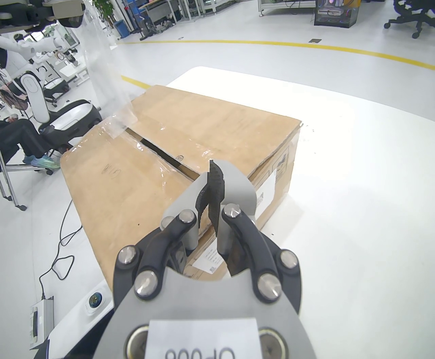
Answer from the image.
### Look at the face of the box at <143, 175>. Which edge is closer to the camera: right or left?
Right

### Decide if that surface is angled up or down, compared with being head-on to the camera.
Up

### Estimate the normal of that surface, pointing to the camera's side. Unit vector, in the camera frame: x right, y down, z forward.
x=-0.25, y=-0.51, z=-0.82

